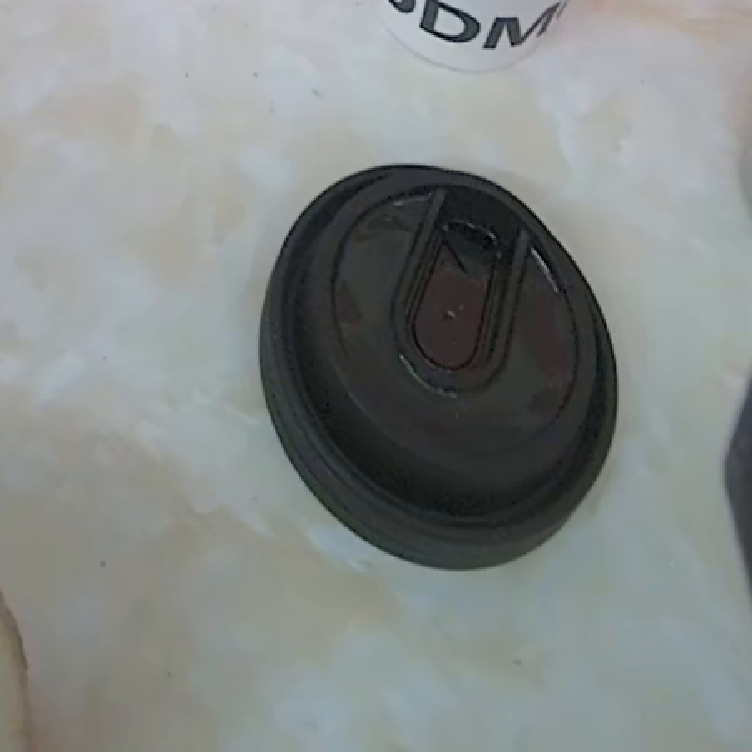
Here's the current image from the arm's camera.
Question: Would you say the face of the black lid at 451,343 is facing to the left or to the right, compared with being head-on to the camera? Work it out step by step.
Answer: Normal (right, down, forward): [0.18, -0.38, -0.91]
Result: to the right

